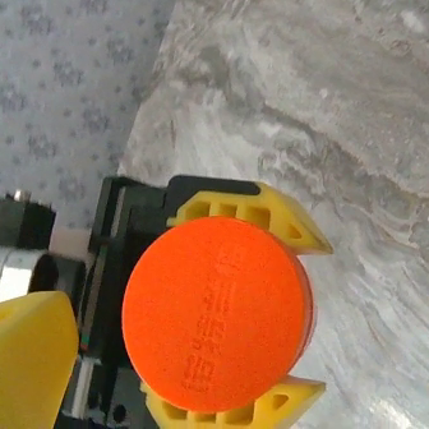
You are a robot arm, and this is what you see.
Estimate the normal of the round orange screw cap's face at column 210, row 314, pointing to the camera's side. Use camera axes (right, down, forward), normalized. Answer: x=-0.18, y=-0.14, z=-0.97
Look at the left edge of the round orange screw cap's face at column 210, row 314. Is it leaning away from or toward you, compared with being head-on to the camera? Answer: Away from me
